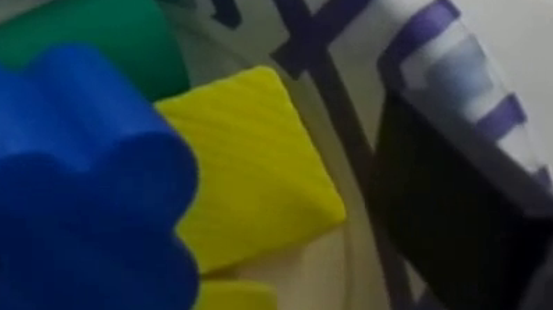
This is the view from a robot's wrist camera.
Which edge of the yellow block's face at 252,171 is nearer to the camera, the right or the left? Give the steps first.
Normal (right, down, forward): (0.29, -0.18, -0.94)
Result: the left edge
